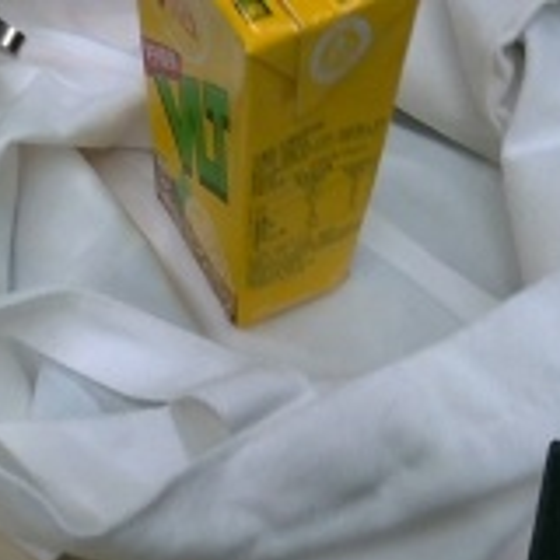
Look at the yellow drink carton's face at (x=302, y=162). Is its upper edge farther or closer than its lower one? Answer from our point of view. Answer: closer
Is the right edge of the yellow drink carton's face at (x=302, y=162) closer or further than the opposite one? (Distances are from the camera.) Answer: further
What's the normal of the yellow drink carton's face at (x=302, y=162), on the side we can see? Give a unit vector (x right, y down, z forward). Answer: [0.49, 0.72, -0.49]
